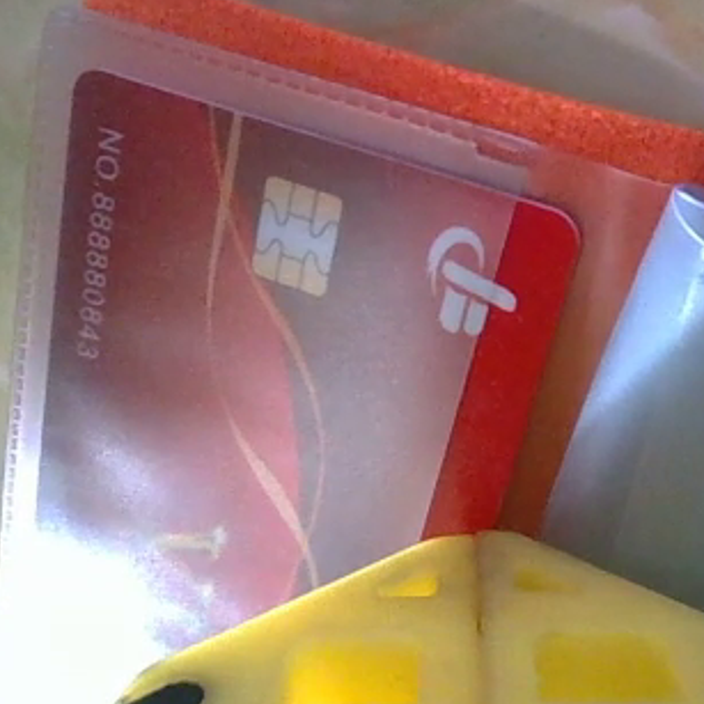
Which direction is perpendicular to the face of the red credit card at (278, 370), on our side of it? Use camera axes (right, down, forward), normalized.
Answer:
(-0.33, 0.39, -0.86)
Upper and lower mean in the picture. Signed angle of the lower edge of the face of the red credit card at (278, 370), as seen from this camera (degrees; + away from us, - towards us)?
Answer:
27
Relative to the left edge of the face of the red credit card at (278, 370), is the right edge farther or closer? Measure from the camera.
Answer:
closer
